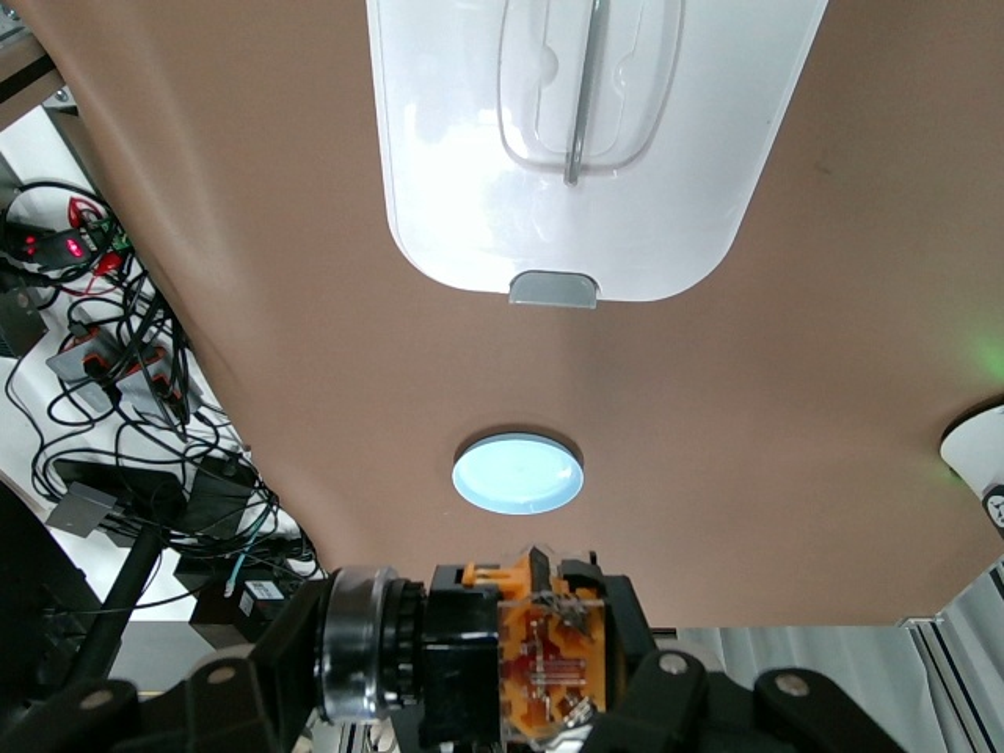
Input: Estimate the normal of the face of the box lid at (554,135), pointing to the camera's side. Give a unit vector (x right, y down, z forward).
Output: [-0.05, 0.70, -0.71]
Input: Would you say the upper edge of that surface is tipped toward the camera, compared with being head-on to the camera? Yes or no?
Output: Yes
